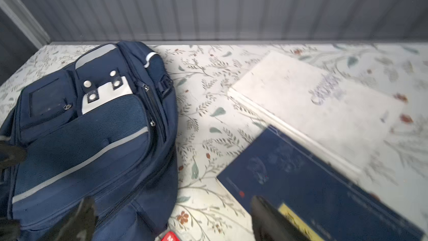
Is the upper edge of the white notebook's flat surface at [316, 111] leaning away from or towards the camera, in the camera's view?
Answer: Away
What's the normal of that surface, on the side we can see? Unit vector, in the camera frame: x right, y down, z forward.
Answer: [-0.03, -0.53, -0.85]
